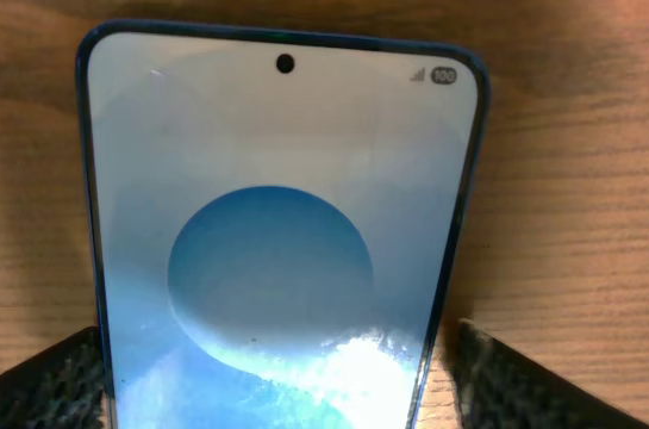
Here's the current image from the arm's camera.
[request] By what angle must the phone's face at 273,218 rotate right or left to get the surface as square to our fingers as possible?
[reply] Turn it 2° left
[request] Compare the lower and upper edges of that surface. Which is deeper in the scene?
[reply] Lower
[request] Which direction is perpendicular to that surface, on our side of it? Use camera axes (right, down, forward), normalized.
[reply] (0.12, 0.28, -0.95)
